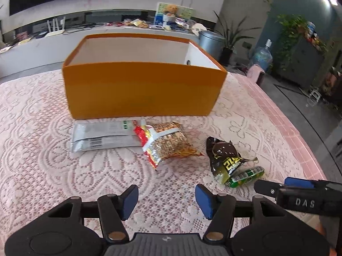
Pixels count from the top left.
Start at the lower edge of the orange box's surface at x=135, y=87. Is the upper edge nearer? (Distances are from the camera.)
Yes.

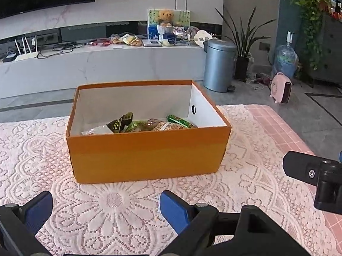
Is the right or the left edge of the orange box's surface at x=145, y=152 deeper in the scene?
The right edge.

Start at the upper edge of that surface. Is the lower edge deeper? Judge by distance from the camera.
Yes.

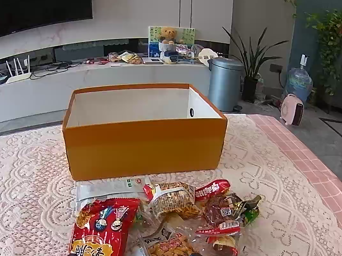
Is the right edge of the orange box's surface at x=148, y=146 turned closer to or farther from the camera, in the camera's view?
Farther.

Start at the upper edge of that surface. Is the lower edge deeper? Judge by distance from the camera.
Yes.

